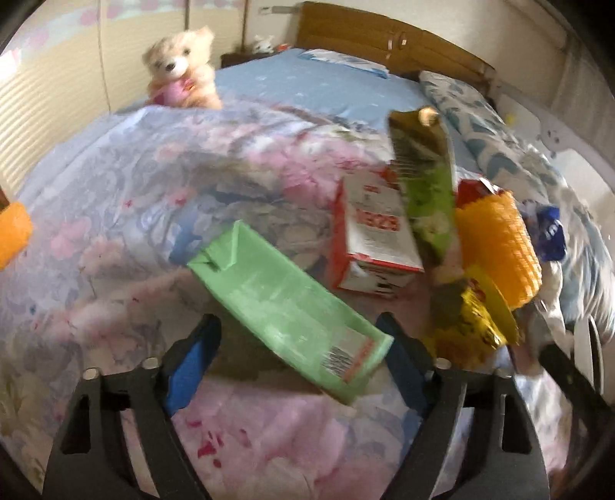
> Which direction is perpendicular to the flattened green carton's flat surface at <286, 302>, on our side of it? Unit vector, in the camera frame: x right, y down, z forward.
x=0.17, y=-0.48, z=-0.86
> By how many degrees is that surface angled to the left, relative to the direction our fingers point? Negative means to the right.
-9
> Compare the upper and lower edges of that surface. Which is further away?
The upper edge.
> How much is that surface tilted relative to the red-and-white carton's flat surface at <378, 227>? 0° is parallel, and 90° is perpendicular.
13 degrees.
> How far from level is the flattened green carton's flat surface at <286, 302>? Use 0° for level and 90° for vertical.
9 degrees.
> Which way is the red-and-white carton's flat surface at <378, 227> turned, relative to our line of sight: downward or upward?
Upward.
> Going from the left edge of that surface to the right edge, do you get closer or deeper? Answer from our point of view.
Deeper.
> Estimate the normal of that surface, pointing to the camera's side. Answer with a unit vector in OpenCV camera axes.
x=0.16, y=-0.67, z=-0.73
